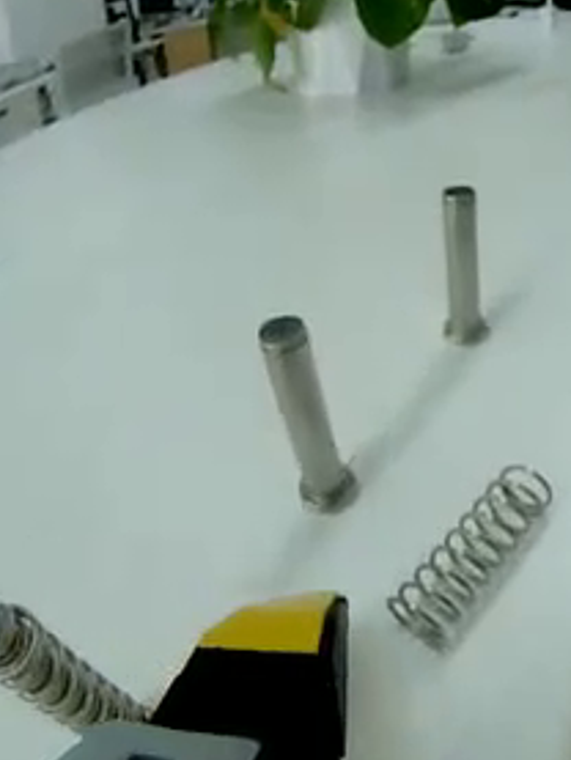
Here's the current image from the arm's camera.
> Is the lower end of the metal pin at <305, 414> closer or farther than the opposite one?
farther
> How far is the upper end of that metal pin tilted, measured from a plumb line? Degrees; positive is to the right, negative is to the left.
0
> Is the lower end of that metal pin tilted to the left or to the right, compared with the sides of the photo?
right
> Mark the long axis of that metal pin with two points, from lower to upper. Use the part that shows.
<337, 510> and <276, 317>
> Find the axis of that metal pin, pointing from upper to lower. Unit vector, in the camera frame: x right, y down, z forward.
x=0.24, y=0.76, z=0.61
